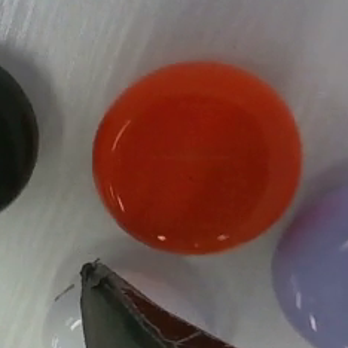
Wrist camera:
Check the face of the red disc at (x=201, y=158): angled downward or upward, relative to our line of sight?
downward

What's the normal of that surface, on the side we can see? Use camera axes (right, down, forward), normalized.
[-0.03, 0.29, -0.96]

